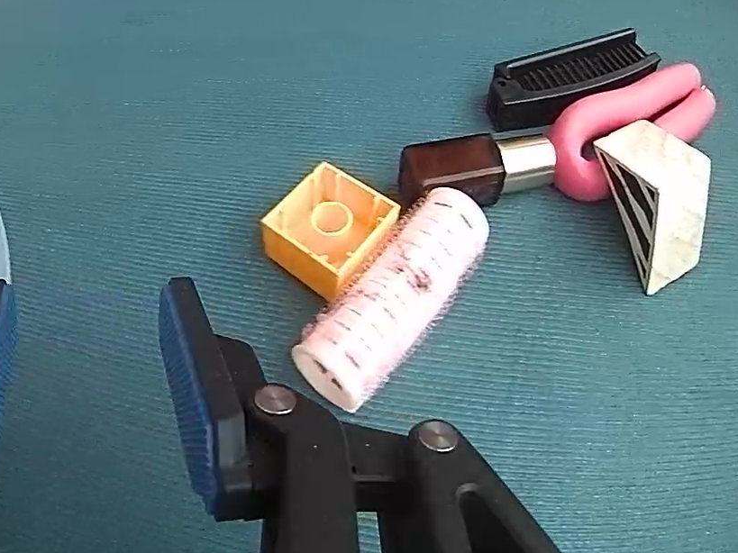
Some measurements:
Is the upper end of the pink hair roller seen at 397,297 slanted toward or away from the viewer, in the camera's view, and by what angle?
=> 29° away from the viewer
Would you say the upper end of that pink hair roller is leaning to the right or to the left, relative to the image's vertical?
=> to the right
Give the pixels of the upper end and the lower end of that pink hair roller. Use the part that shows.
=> 469,197 and 316,390
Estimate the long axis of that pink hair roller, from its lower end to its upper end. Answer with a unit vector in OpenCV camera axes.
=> [0.59, -0.67, 0.46]
